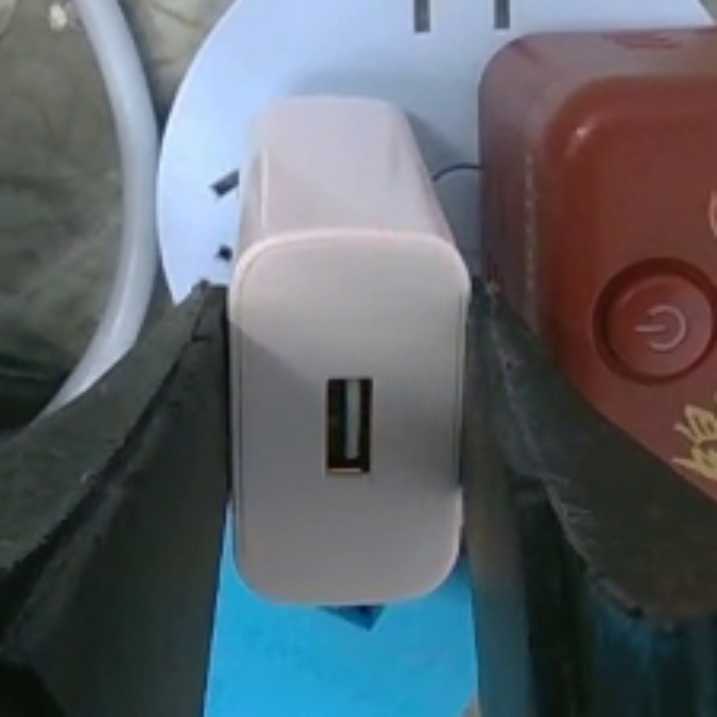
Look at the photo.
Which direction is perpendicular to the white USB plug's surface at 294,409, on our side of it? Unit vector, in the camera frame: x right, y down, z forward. (0.08, 0.36, -0.93)
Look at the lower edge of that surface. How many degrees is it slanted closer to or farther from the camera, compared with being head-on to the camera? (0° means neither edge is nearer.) 23 degrees farther from the camera
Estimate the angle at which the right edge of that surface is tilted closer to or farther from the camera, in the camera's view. 2 degrees farther from the camera
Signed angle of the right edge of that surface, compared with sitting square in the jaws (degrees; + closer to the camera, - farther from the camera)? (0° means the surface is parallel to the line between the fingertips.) -7
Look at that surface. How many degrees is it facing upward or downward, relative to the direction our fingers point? 38 degrees upward
